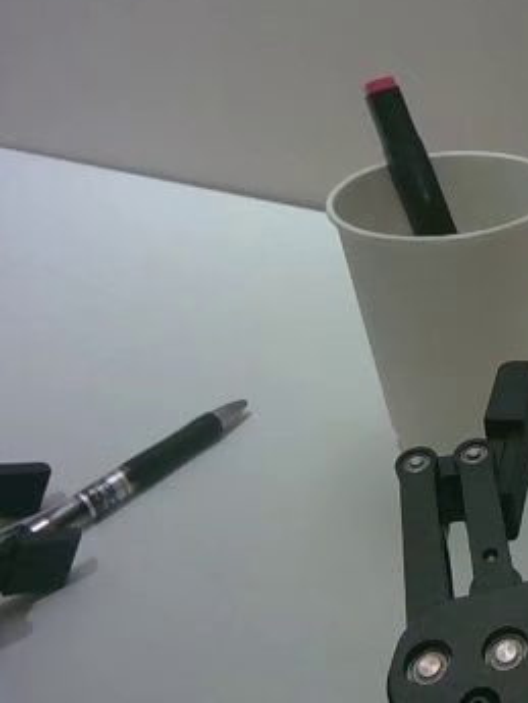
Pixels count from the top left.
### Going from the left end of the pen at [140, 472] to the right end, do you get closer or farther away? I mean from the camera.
Farther away.

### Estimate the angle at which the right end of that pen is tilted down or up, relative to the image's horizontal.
32° up.

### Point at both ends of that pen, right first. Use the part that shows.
[247, 405] and [10, 552]

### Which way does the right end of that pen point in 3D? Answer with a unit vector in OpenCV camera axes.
(0.74, -0.44, 0.51)

